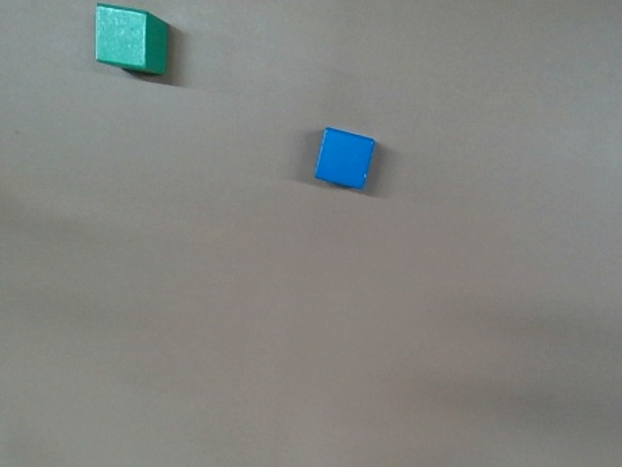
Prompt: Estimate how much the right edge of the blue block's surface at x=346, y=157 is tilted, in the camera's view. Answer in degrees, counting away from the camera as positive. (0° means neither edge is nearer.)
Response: -3

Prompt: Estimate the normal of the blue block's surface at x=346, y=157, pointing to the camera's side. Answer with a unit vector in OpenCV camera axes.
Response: (-0.12, 0.14, -0.98)

